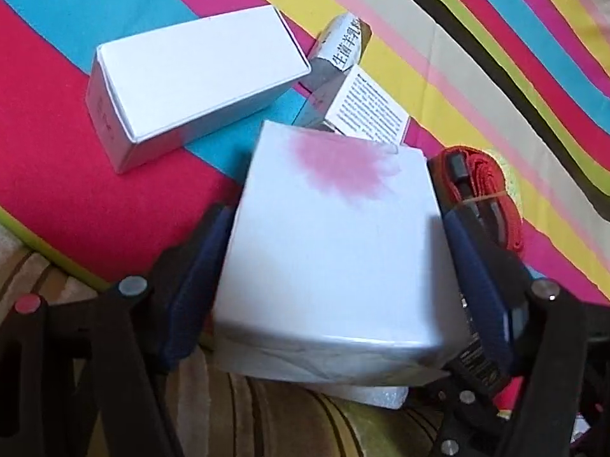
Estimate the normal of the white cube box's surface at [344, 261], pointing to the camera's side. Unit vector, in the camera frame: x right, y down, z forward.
x=0.14, y=-0.59, z=-0.79
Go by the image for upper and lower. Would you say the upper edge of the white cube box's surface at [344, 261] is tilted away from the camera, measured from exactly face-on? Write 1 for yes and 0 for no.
1
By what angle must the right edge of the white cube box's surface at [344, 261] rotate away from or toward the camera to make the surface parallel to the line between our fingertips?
Turn it 11° toward the camera
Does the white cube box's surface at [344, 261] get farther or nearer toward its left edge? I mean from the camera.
Nearer
